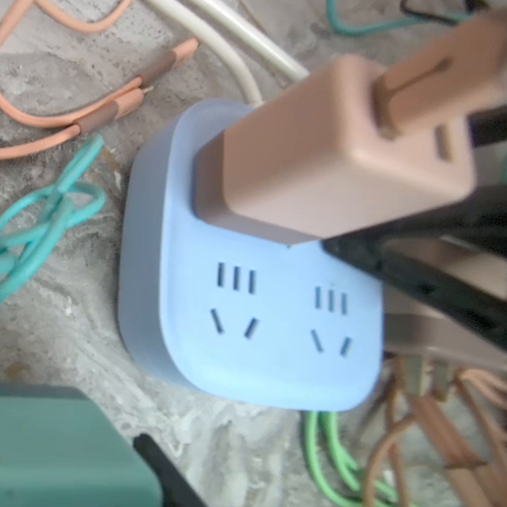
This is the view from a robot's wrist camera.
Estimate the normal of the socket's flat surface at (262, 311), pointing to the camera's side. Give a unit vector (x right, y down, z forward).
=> (0.73, -0.14, -0.66)
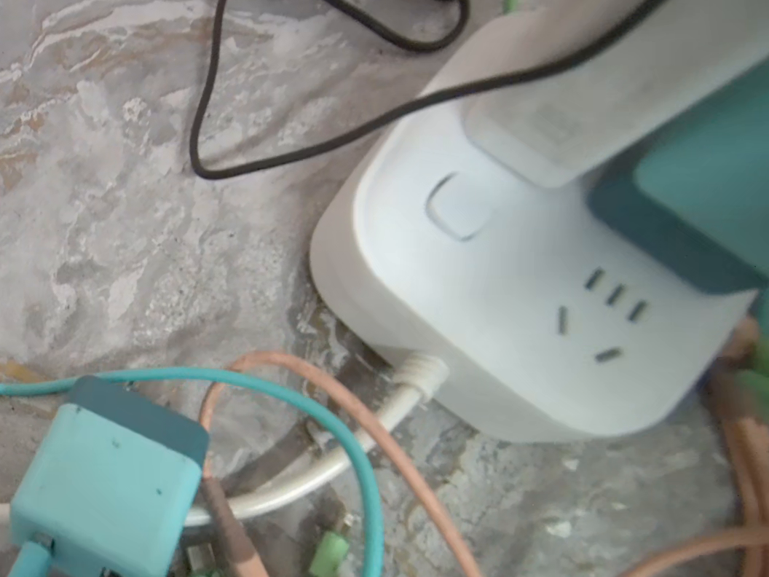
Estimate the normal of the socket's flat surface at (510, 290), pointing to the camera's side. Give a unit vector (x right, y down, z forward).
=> (0.49, -0.28, -0.83)
